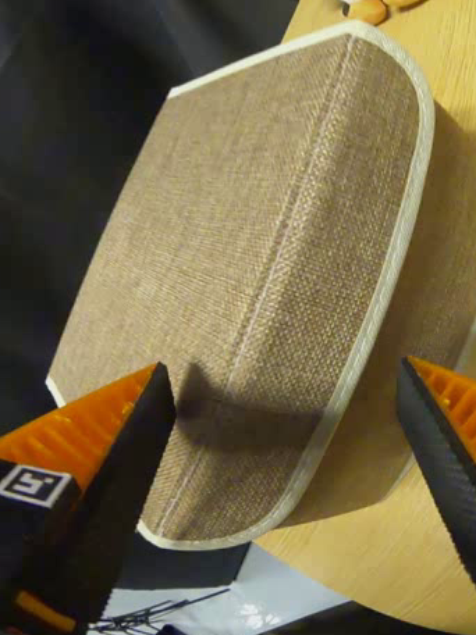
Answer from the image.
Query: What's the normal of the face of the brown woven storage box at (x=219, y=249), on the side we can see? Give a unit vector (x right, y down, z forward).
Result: (-0.78, -0.19, -0.59)
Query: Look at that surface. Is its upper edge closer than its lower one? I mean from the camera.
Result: No
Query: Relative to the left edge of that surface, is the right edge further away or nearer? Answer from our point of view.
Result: Nearer
